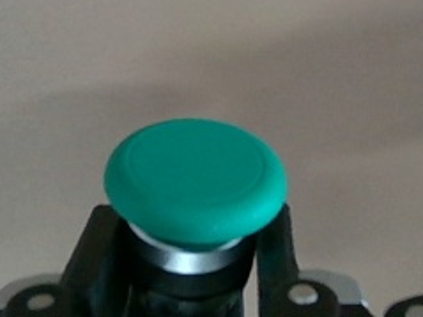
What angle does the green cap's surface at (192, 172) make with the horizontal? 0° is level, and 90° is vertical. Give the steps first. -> Normal (right, down, forward): [0.06, -0.75, -0.66]
Up: [0.03, 0.57, -0.82]
Result: 84 deg
